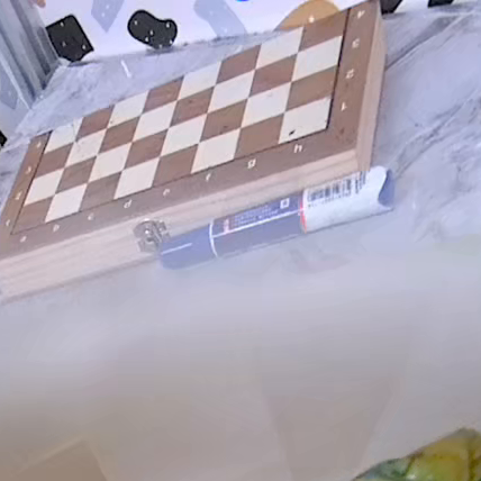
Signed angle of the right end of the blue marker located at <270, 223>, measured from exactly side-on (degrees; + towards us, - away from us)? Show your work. Ends: right <393, 184>; left <158, 258>
Axis, left to right (right, down, forward): [0.91, -0.20, -0.37]
Result: 20
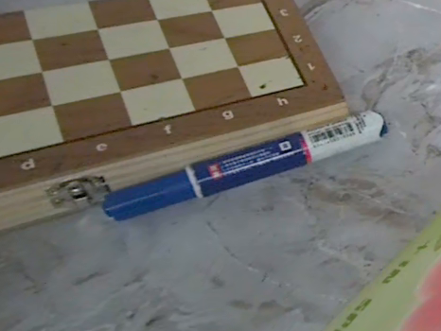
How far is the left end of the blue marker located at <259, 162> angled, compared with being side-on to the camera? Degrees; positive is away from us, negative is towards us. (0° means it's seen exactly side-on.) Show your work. Ends: left <104, 210>; right <384, 123>
Axis, right to left (right, down, forward): [-0.95, 0.32, 0.01]
Result: -2
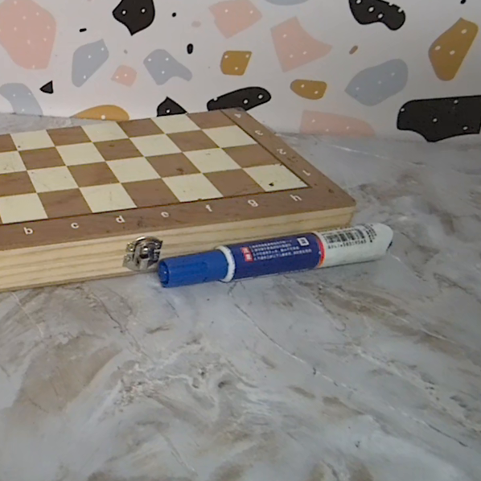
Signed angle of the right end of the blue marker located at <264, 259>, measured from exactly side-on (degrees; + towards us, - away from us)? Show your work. Ends: right <393, 239>; left <158, 275>
Axis, left to right (right, down, forward): [0.86, -0.13, 0.50]
Result: -33
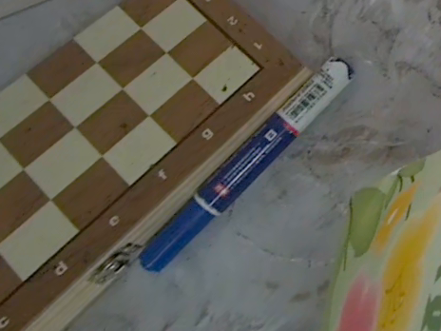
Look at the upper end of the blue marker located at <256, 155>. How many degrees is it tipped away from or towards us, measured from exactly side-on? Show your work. Ends: upper <347, 63>; lower <144, 268>
Axis, lower to upper (right, down, forward): [0.69, -0.71, -0.14]
Result: 6 deg towards
